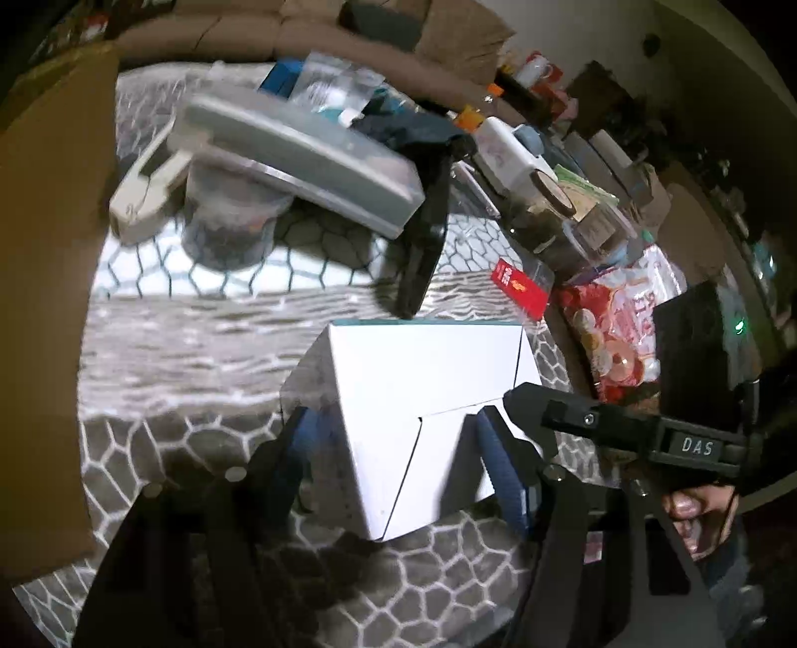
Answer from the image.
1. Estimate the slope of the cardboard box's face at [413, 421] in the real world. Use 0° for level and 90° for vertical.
9°
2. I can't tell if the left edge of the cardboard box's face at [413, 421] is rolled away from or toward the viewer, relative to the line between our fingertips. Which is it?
toward the viewer
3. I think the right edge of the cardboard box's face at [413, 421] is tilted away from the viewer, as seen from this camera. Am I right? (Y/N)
Y
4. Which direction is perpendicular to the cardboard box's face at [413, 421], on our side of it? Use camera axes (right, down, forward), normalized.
x=0.50, y=-0.30, z=-0.81
